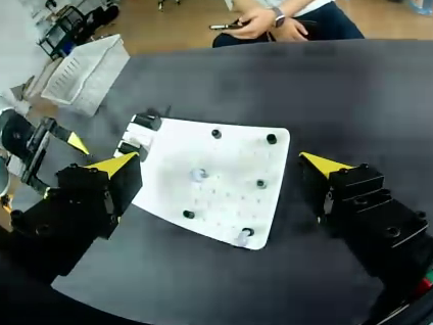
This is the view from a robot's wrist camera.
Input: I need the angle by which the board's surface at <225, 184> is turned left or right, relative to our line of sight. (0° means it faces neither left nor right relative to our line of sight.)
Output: Left by 22°
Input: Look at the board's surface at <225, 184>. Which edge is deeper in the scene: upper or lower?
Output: Upper
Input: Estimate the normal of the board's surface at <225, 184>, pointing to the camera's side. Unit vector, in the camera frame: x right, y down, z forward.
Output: [-0.39, -0.35, -0.85]
